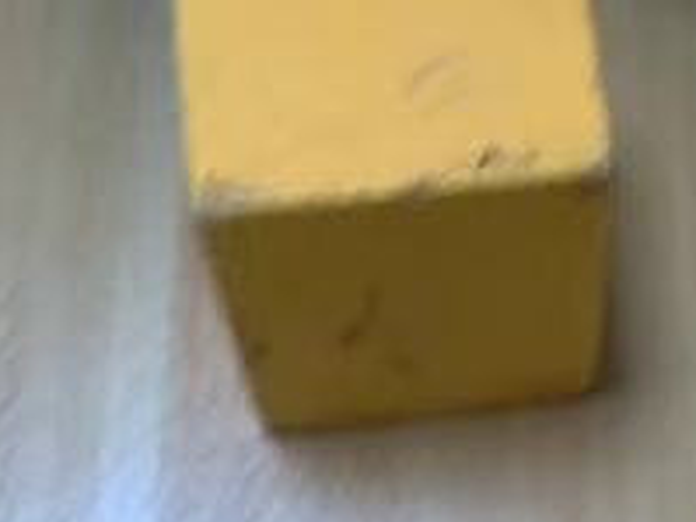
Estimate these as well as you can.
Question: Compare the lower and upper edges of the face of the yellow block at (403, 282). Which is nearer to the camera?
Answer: the upper edge

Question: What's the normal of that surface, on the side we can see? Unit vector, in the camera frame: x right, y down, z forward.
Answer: [0.08, 0.72, -0.69]

